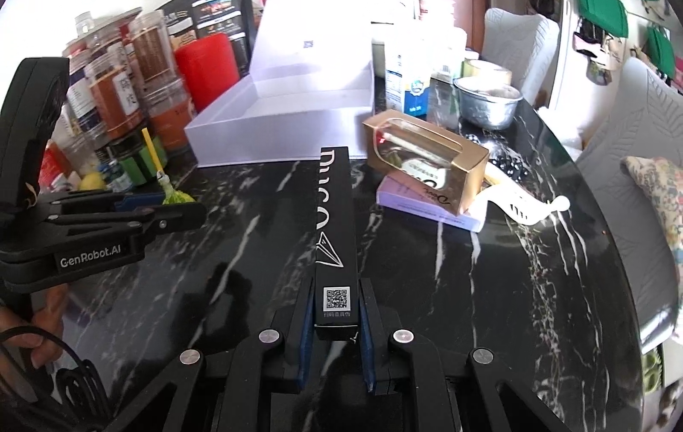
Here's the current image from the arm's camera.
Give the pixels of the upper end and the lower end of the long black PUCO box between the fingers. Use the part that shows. <334, 147> and <336, 340>
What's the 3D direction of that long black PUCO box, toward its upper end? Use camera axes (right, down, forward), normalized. (-0.03, -0.76, 0.65)
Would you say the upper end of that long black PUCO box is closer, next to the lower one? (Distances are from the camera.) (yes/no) No
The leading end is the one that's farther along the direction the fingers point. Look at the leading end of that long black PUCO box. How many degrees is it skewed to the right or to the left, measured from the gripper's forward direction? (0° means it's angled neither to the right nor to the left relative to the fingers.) Left by 1 degree
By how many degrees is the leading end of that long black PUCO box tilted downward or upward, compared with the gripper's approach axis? Up by 35 degrees
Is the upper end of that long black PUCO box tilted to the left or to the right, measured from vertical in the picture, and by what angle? Left by 1 degree
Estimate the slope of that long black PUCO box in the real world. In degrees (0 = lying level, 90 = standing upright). 3 degrees
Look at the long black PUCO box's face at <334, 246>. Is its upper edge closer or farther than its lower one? Farther
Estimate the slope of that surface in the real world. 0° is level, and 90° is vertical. 4 degrees
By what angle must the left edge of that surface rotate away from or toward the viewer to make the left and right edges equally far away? Turn it toward the viewer by 5 degrees
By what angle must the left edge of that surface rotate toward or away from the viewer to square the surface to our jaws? Turn it toward the viewer by 4 degrees
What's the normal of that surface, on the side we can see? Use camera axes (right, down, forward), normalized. (-0.06, -0.65, -0.76)
